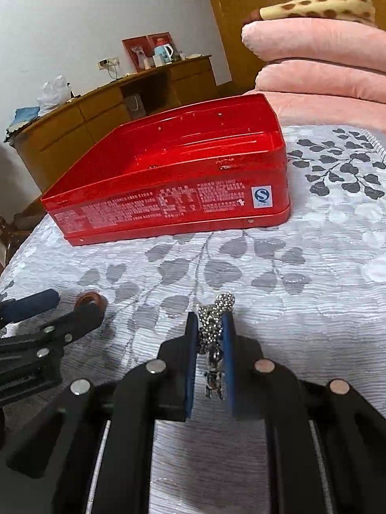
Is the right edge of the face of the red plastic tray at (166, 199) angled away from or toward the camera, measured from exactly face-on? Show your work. Normal (right, down, forward): [-0.17, 0.74, -0.65]
Result: Toward.
